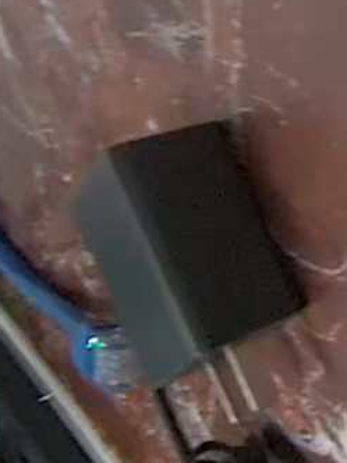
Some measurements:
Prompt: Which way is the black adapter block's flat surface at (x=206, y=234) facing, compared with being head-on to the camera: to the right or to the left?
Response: To the right.

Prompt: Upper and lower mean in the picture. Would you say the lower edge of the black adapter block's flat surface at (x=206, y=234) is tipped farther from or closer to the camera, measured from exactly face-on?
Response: Closer to the camera.

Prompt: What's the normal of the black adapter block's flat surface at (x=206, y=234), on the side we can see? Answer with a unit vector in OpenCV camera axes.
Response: (0.28, -0.28, -0.92)

